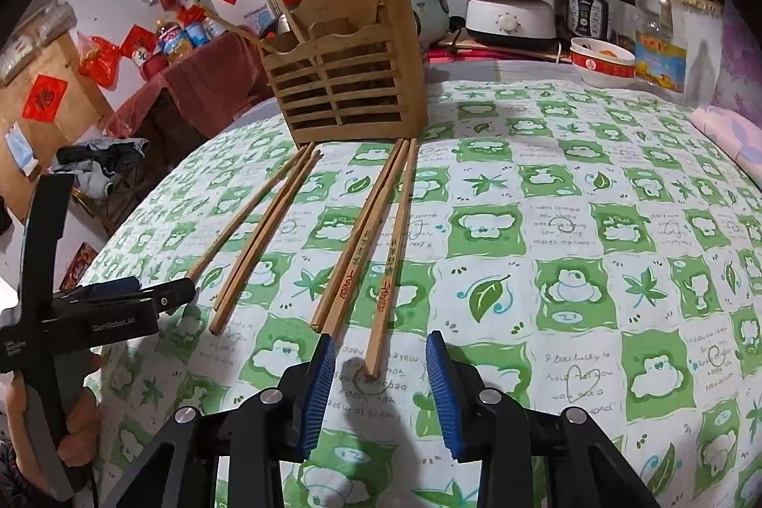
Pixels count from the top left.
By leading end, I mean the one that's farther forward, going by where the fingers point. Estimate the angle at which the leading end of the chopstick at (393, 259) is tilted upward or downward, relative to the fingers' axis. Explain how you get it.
Ends: upper (417, 139); lower (368, 378)
Axis, lower to upper (right, down, forward): x=0.18, y=-0.74, z=0.65
Fingers: x=0.00, y=-0.21, z=0.98
Result: up by 37 degrees
